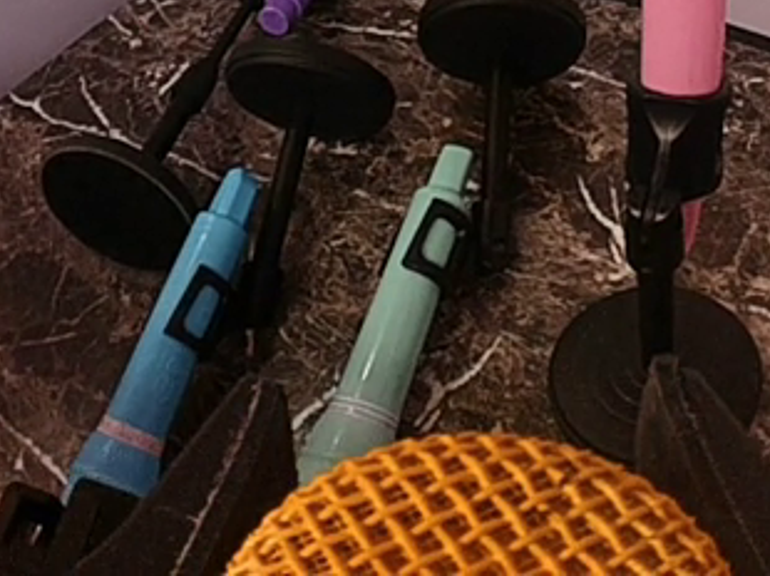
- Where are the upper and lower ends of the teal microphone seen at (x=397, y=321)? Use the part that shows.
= (x=463, y=148) and (x=328, y=494)
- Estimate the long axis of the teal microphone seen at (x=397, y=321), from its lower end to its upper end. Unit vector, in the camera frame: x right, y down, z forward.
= [0.35, -0.87, 0.33]
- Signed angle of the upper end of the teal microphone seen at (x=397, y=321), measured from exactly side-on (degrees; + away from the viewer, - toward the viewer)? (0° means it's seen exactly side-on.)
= 19
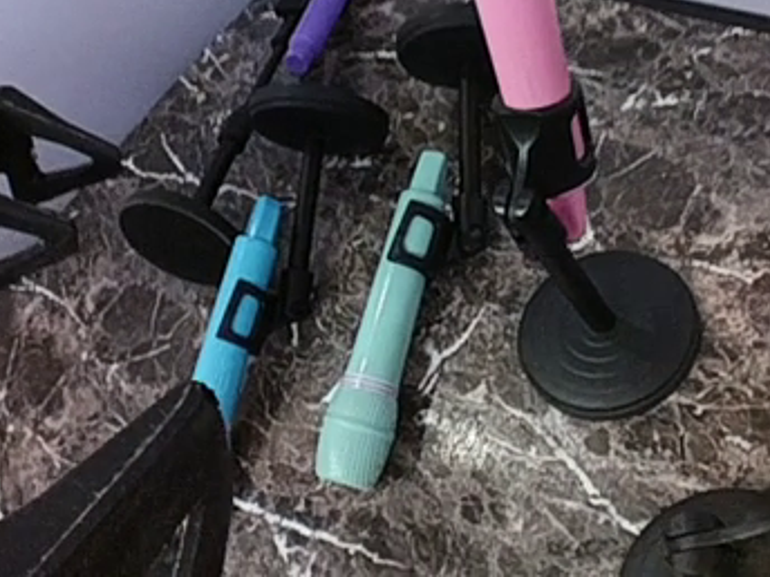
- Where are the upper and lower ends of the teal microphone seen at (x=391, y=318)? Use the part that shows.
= (x=440, y=152) and (x=343, y=485)
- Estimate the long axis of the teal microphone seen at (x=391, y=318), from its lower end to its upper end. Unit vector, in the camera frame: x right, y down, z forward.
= [0.28, -0.92, 0.27]
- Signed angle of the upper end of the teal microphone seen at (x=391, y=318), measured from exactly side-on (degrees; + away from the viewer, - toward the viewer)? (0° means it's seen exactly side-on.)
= 14
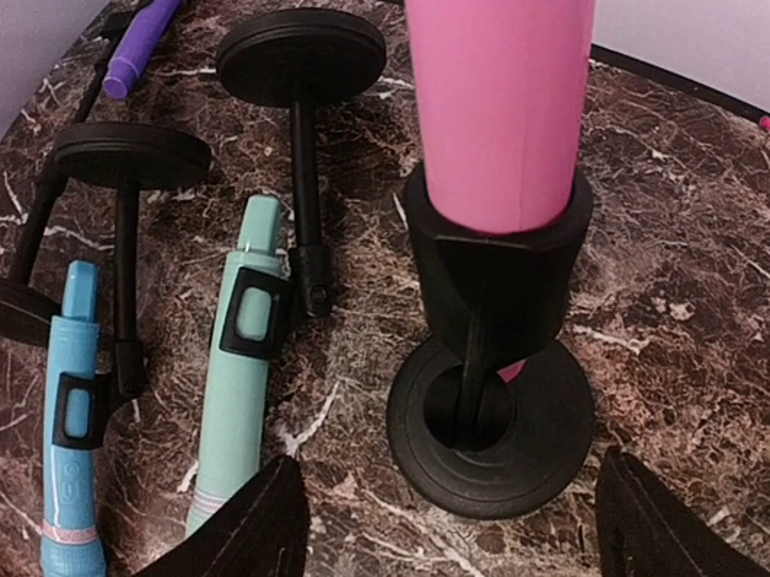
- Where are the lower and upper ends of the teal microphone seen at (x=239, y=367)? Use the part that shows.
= (x=216, y=539) and (x=277, y=198)
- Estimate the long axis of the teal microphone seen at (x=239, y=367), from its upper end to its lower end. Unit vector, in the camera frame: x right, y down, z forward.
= [-0.17, 0.97, -0.18]
